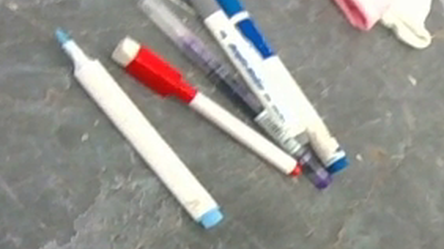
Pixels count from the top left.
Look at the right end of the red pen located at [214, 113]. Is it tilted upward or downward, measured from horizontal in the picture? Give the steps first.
Ends: right [299, 173]; left [118, 45]
Result: Downward.
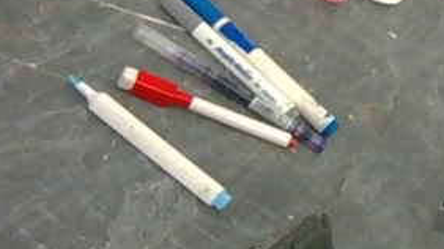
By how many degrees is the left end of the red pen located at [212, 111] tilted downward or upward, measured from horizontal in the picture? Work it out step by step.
Ends: left [120, 75]; right [295, 143]
Result: Upward by 21 degrees.
